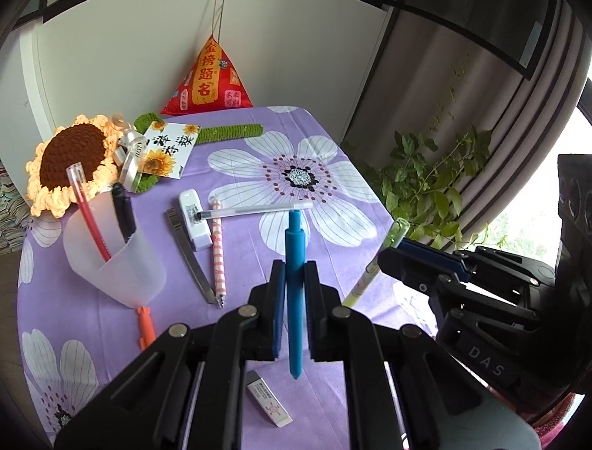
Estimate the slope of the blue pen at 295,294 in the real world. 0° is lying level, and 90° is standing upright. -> 50°
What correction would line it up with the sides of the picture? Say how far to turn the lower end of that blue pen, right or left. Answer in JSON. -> {"turn": "none", "degrees": 0}
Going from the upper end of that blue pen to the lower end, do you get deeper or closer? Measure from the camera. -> Deeper
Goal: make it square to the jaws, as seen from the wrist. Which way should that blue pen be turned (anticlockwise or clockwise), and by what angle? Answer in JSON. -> {"turn": "clockwise", "degrees": 1}
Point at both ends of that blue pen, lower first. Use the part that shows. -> 296,379 and 294,209
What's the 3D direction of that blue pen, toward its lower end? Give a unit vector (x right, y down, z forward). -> (0.00, 0.95, 0.30)
